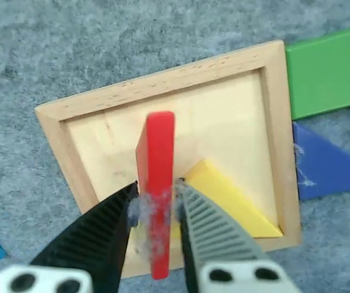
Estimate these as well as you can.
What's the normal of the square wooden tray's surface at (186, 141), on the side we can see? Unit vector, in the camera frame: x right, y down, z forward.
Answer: x=0.05, y=0.38, z=-0.92
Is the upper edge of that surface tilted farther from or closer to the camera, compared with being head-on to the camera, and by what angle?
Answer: Closer to the camera by 22°
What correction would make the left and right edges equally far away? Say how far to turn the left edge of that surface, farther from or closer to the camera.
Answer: Turn it farther from the camera by 5°
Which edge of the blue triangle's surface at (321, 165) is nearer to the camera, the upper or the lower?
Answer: The upper edge
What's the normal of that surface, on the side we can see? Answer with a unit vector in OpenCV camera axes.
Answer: x=-0.07, y=0.38, z=-0.92
